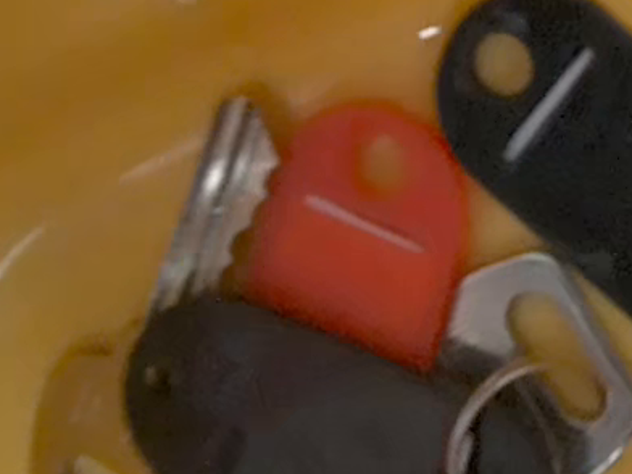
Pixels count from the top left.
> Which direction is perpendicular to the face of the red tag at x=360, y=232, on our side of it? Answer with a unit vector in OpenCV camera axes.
(-0.39, 0.15, -0.91)
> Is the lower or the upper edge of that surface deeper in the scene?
Lower.
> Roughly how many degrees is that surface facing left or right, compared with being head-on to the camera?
Left by 21°.
